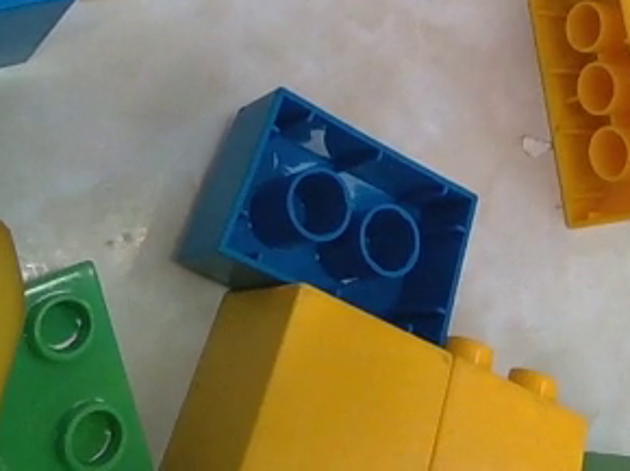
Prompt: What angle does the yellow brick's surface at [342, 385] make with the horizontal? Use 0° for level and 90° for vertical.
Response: 1 deg

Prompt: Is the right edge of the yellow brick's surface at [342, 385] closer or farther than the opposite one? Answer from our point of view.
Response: farther

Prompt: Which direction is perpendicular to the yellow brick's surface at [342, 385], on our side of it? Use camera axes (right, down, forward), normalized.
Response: [0.47, -0.10, -0.88]

